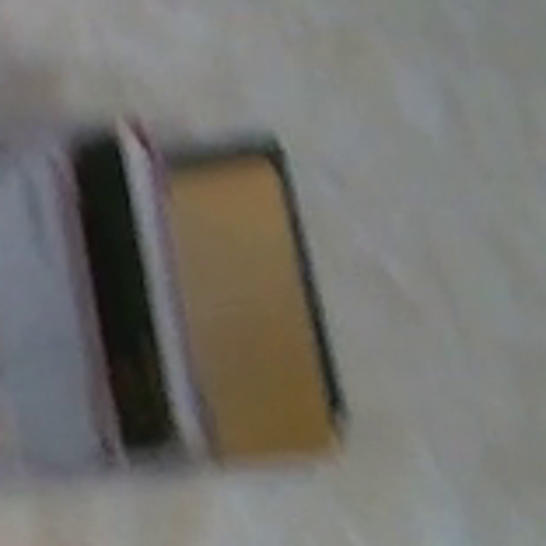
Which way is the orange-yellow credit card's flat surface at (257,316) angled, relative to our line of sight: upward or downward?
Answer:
Upward.
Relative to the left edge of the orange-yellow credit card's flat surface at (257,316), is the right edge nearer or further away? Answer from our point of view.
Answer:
Further away.
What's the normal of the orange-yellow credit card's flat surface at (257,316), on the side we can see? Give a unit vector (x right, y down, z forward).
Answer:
x=0.19, y=-0.24, z=-0.95
